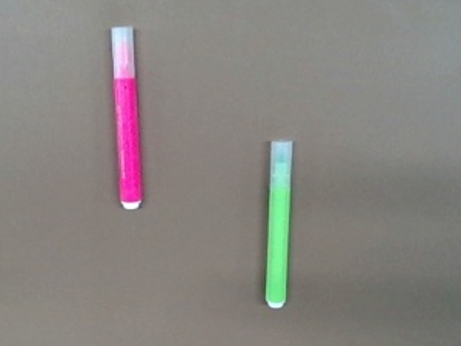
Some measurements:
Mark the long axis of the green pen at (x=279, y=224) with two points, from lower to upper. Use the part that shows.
(x=275, y=308) and (x=282, y=140)

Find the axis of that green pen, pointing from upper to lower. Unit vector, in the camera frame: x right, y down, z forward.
x=-0.01, y=0.98, z=0.21

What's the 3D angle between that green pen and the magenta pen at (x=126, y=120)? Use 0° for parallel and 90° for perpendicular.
3 degrees

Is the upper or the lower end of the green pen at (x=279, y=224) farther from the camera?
The lower end

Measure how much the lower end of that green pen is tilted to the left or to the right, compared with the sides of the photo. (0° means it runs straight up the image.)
To the left by 3 degrees

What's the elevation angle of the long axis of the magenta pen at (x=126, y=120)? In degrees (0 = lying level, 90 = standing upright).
1 degree

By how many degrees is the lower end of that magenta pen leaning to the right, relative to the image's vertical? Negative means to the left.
3

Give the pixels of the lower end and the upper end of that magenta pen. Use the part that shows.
(x=131, y=208) and (x=122, y=27)

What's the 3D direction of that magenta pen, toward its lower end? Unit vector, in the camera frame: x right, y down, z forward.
x=0.01, y=0.98, z=0.17

